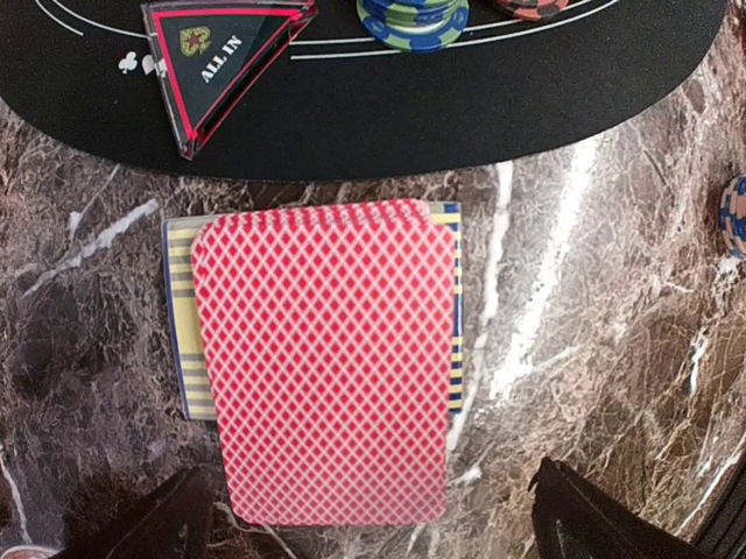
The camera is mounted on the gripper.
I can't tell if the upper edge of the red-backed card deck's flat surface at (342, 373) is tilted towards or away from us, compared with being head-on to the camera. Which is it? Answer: towards
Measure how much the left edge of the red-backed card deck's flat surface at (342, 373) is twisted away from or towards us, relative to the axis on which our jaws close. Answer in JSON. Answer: {"direction": "none", "degrees": 0}
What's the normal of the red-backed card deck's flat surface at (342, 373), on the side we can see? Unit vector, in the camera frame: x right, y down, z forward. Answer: (0.02, 0.11, -0.99)
